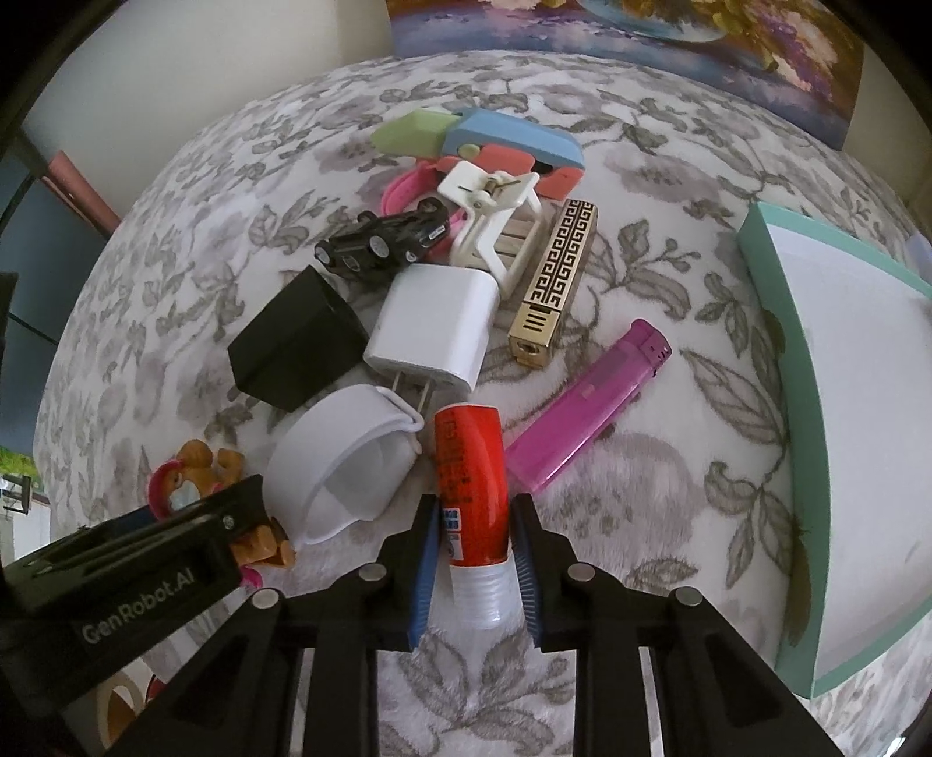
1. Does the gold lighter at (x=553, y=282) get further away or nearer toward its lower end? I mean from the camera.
Nearer.
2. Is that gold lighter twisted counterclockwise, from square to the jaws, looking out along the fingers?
No.
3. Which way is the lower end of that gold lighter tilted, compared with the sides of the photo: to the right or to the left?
To the left.
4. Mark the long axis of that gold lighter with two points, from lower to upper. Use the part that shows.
(x=520, y=364) and (x=585, y=200)
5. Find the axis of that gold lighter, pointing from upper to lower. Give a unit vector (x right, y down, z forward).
(-0.40, 0.88, -0.27)
